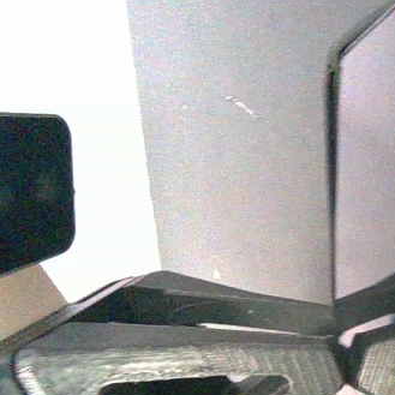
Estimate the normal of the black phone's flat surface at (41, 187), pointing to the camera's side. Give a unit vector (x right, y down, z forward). x=0.90, y=0.10, z=-0.43
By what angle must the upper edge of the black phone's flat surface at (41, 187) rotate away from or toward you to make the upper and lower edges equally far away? turn it away from me by 7°
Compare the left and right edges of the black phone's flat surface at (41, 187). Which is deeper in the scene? right
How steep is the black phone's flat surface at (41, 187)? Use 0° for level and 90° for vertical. 40°
